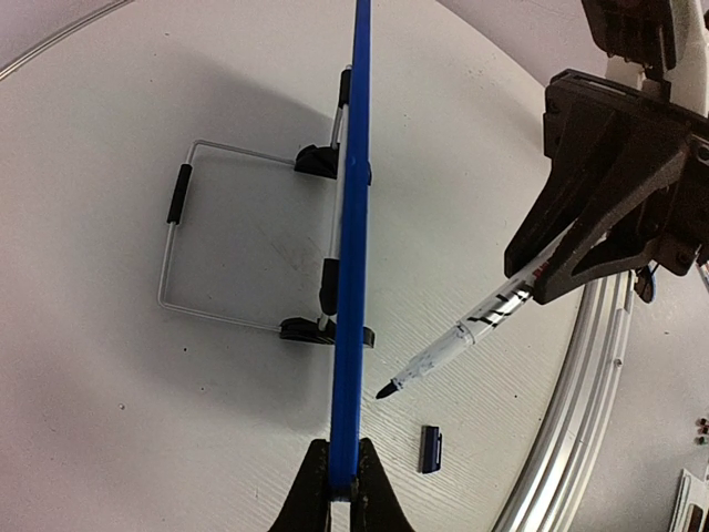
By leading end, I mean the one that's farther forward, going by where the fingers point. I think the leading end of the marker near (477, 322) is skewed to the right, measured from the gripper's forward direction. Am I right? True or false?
true
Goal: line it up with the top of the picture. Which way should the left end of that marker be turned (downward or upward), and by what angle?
turn it 40 degrees upward
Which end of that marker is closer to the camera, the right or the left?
the left end
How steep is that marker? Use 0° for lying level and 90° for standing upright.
21 degrees
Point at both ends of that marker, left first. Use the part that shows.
(378, 400) and (570, 238)
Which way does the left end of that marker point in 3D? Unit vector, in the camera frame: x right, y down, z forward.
(-0.81, 0.58, -0.12)
